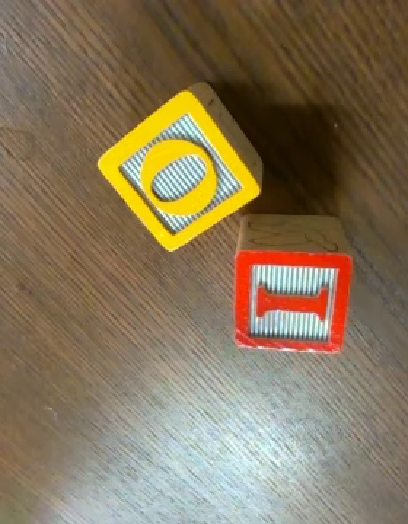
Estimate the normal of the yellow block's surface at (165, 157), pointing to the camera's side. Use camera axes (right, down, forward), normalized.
(-0.12, 0.40, -0.91)
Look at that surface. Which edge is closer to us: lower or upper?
upper
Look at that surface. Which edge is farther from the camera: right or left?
left
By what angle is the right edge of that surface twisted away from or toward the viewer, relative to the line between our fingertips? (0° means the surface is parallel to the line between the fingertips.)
8 degrees toward
